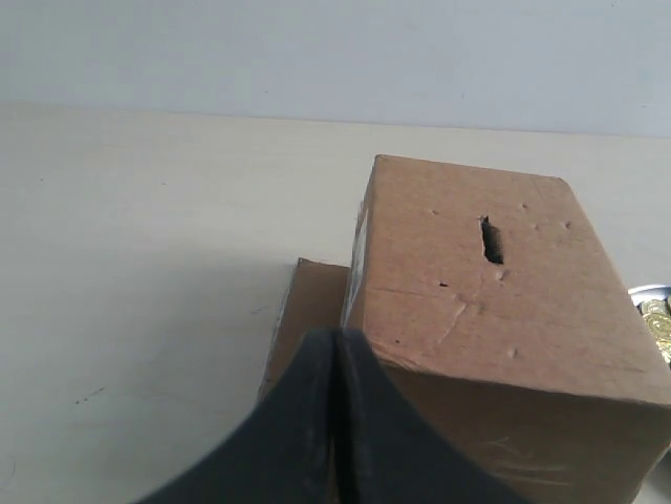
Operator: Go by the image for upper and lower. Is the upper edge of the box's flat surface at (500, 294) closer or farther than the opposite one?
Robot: farther
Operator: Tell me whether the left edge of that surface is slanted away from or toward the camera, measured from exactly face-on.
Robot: toward
